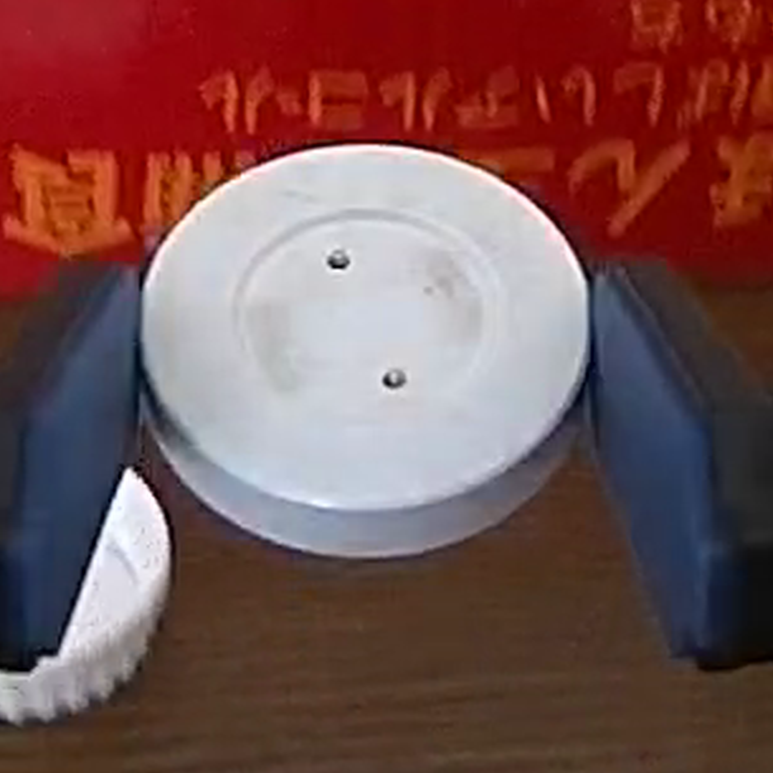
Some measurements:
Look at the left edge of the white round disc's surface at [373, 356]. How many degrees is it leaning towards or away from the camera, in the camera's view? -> 3° away.
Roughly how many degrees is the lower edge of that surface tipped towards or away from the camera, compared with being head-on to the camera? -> 29° towards.
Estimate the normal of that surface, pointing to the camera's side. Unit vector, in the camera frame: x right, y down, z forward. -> (-0.05, -0.47, -0.88)
